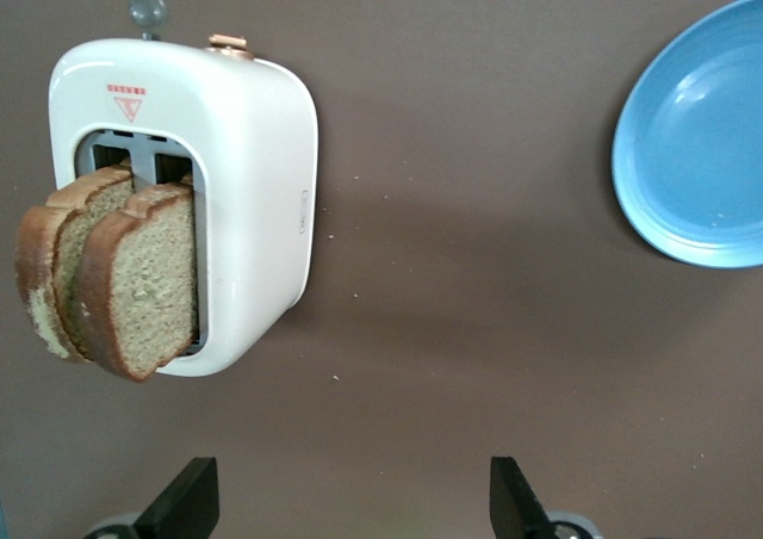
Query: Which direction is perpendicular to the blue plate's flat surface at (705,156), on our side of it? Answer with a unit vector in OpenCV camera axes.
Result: x=-0.15, y=0.29, z=-0.94
